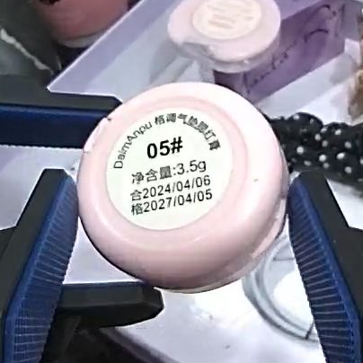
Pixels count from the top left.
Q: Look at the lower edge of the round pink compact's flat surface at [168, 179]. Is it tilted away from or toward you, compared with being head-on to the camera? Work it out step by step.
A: Normal (right, down, forward): (-0.28, -0.35, -0.90)
Result: toward me
